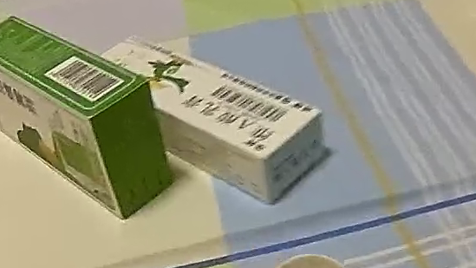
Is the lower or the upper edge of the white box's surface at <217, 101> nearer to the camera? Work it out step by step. Normal (right, down, forward): x=-0.12, y=-0.78, z=-0.62
Result: Lower
